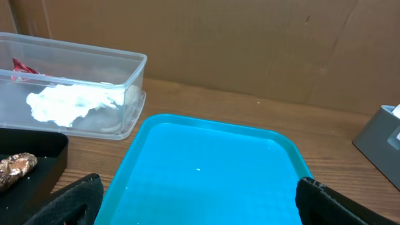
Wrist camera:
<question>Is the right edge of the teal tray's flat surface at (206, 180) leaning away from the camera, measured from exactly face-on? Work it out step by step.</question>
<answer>Normal (right, down, forward): [0.16, -0.85, -0.51]
Result: yes</answer>
